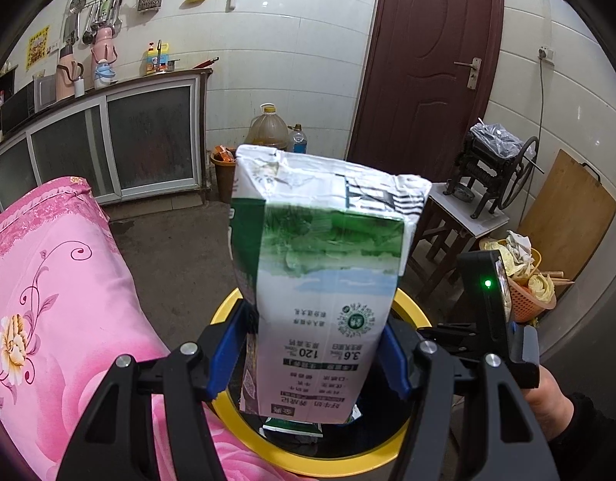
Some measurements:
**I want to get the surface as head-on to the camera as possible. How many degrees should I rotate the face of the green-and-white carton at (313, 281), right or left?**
turn it right by 1 degree

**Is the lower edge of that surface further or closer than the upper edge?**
further

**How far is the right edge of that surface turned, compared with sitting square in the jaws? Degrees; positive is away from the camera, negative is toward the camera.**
-3

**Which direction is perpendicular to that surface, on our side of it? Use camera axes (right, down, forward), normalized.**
x=-0.05, y=0.14, z=-0.99

